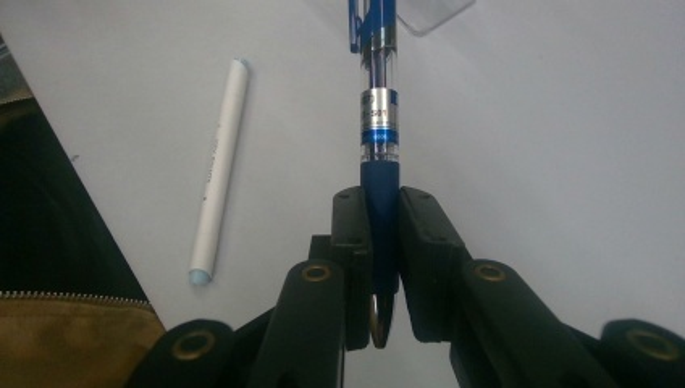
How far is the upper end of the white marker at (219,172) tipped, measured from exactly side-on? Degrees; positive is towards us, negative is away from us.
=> -18
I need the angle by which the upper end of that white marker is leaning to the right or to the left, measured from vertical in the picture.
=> Right by 11°
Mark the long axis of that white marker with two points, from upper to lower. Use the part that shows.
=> (242,60) and (198,284)
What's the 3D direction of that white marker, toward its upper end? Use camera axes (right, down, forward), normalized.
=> (0.09, -0.96, 0.27)
